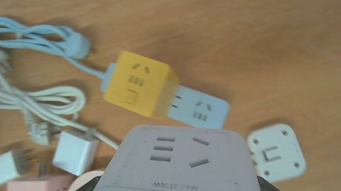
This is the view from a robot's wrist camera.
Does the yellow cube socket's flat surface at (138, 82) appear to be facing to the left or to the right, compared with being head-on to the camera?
left
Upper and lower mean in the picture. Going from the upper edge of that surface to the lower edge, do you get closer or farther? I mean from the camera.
closer
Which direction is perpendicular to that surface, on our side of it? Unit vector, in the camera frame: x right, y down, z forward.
[-0.21, -0.18, -0.96]
